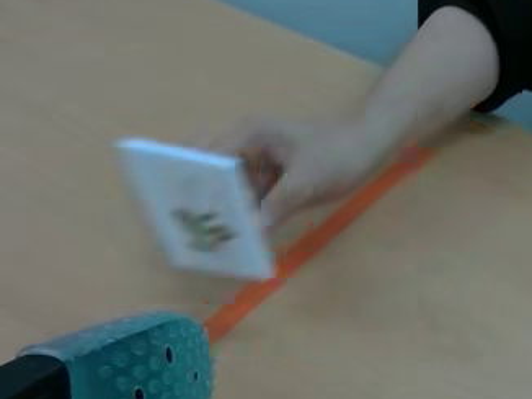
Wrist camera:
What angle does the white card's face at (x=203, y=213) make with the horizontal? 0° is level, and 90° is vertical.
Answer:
88 deg
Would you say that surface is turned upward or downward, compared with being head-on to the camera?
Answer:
down
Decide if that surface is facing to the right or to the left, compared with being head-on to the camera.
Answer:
left
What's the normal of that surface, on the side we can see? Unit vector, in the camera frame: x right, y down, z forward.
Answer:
x=-0.41, y=0.60, z=-0.69
